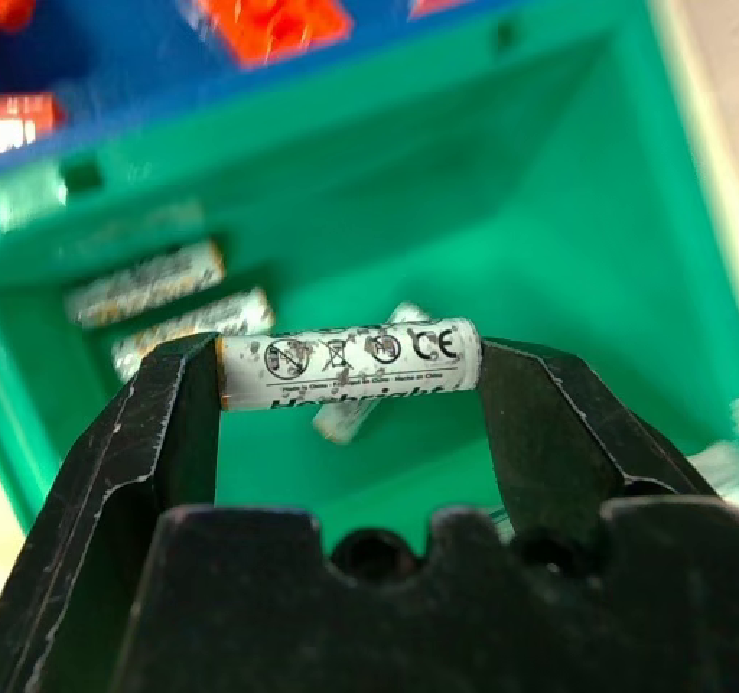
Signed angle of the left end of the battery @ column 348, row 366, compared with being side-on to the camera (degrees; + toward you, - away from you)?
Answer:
8
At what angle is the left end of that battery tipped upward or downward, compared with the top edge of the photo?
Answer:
Down by 6 deg.
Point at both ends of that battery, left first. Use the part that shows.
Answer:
column 218, row 380 and column 481, row 352
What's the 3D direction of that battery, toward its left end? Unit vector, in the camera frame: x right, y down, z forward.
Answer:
[-0.98, 0.10, -0.16]
